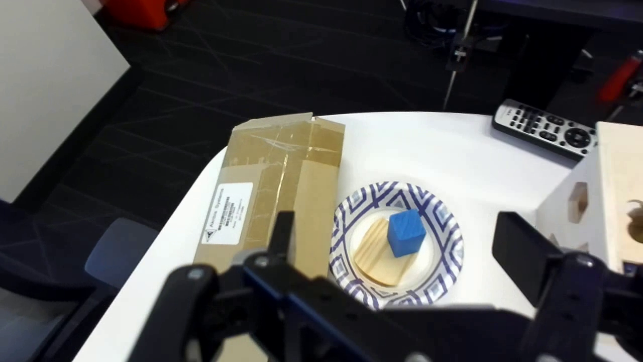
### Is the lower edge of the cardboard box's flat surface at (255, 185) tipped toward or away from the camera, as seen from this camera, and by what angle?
Toward the camera by 29°.

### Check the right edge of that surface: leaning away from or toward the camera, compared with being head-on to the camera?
Toward the camera.

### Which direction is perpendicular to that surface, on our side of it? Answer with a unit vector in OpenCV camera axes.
(-0.33, -0.44, -0.83)

